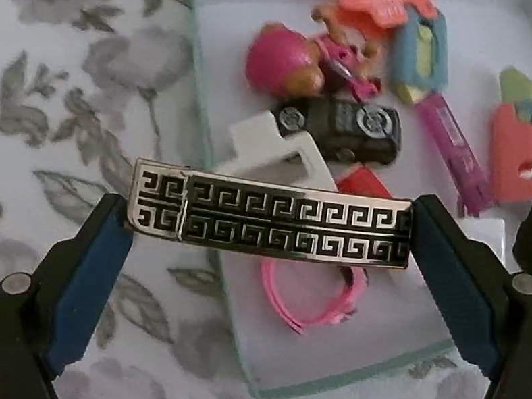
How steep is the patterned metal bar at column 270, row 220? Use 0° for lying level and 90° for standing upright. 3 degrees
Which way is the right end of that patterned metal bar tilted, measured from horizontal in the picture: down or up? down
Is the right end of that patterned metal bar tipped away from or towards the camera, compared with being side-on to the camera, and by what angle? 6 degrees away from the camera
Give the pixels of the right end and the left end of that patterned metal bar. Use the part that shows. column 411, row 241 and column 130, row 190
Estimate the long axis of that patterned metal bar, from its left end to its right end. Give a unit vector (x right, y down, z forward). (0.98, 0.19, 0.07)
